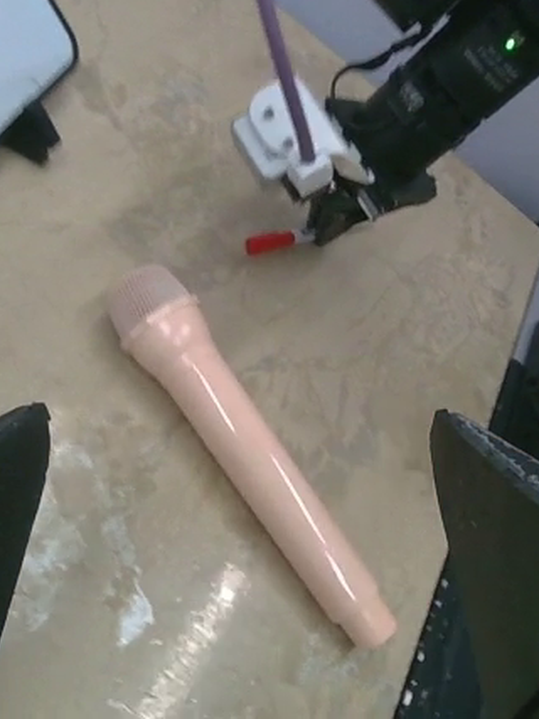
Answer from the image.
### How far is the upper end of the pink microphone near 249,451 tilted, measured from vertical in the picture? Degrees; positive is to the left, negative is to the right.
35

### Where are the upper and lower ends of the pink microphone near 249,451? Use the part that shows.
127,275 and 383,642

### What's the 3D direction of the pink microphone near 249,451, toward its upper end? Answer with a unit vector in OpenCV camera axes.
[-0.58, -0.81, 0.04]

